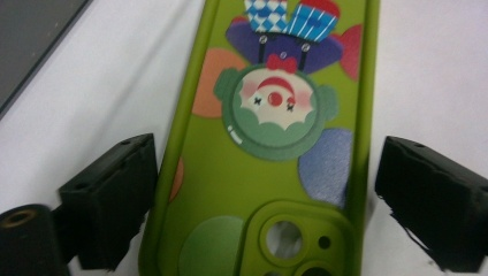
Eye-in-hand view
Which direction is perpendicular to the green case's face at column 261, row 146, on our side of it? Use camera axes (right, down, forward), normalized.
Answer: (0.02, -0.23, -0.97)
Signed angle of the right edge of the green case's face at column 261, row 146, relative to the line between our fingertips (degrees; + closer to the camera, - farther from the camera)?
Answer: -1
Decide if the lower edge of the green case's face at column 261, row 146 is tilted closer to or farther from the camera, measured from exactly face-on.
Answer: Closer to the camera
